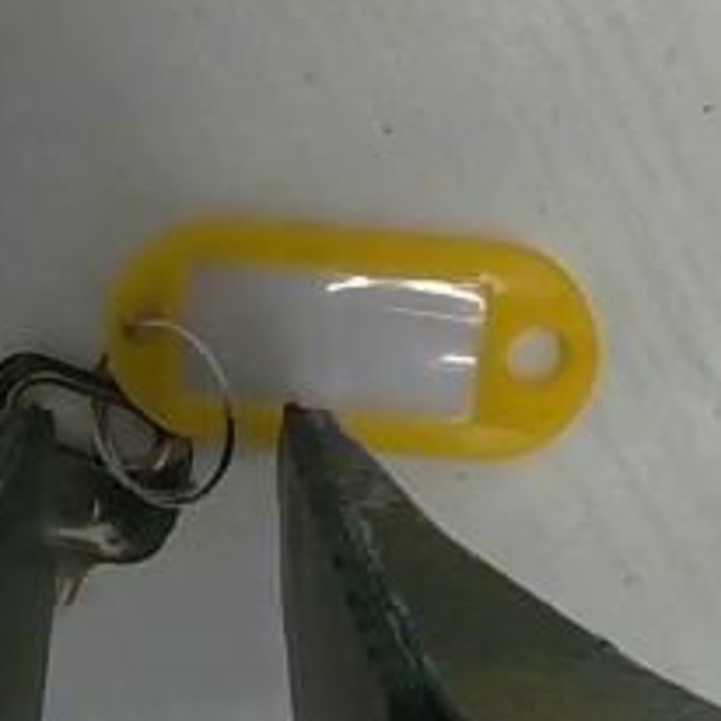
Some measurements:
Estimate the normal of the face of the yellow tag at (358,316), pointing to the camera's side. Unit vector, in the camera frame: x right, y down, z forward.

x=0.01, y=0.34, z=-0.94

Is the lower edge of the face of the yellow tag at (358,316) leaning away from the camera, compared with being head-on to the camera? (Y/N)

Y

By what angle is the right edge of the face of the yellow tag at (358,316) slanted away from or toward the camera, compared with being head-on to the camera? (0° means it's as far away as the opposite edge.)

away by 1°

